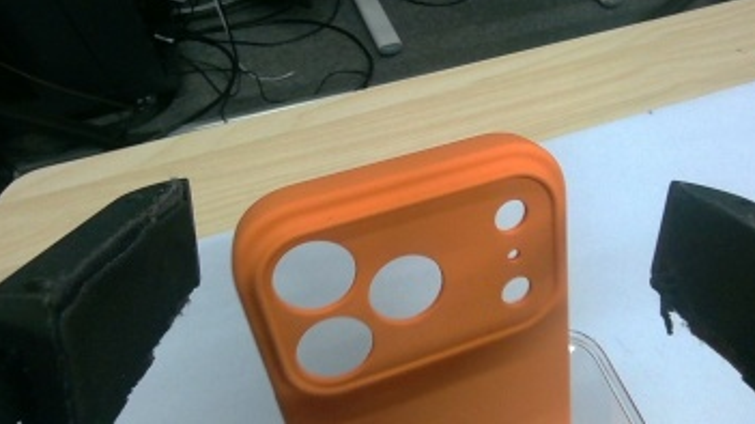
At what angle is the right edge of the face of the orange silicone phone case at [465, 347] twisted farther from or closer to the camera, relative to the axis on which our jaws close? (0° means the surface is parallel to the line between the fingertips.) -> Farther from the camera by 15°.
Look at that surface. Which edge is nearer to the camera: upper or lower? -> The upper edge.
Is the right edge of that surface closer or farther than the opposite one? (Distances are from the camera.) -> Farther.
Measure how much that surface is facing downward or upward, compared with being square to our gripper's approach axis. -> Downward by 4°.
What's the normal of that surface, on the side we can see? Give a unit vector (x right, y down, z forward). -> (0.24, 0.44, -0.86)
